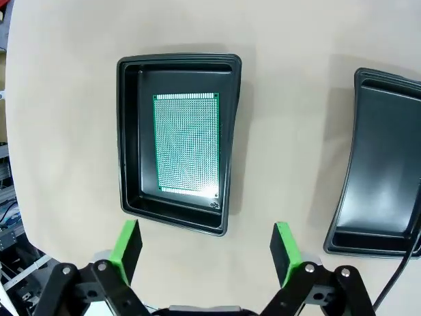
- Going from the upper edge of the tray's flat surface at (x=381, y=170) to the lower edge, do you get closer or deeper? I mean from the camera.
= deeper
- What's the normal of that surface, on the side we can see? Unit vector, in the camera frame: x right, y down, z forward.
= x=-0.28, y=0.24, z=-0.93
